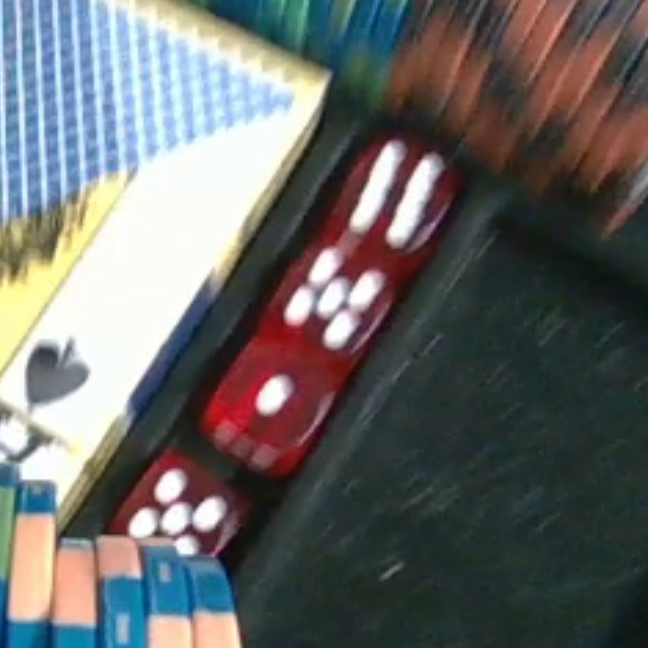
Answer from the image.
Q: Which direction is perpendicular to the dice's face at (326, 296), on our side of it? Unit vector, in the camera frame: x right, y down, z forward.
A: [0.24, -0.08, -0.97]
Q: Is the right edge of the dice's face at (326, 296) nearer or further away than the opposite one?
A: Further away
